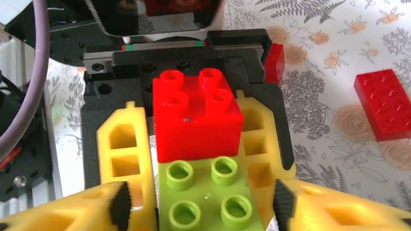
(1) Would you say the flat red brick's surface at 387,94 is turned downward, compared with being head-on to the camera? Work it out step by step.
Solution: Normal (right, down, forward): (-0.33, -0.45, -0.83)
Result: no
